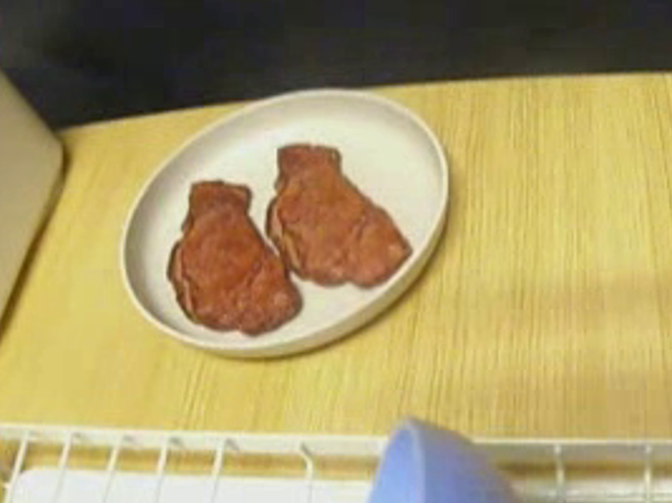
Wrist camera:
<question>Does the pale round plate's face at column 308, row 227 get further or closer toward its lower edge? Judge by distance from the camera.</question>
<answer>closer</answer>
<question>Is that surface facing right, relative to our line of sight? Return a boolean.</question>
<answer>false</answer>
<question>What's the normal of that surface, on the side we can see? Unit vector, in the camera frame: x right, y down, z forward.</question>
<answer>[-0.29, -0.57, -0.77]</answer>
